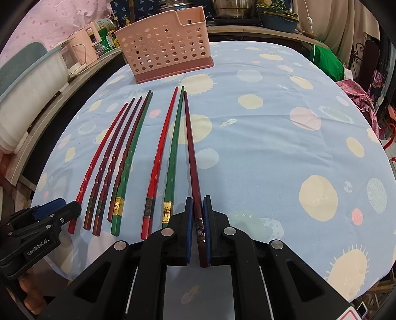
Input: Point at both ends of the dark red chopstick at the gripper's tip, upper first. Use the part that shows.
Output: (x=185, y=90) and (x=205, y=267)
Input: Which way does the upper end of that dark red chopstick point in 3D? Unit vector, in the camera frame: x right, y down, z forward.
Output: [-0.11, -0.79, 0.60]
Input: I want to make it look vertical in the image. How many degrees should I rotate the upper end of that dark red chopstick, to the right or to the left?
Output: turn it 7 degrees right
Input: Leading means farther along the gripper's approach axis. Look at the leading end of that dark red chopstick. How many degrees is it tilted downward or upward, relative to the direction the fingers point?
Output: 40 degrees up
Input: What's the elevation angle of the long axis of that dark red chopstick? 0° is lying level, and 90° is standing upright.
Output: 1 degree
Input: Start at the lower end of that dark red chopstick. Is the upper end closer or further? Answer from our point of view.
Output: further
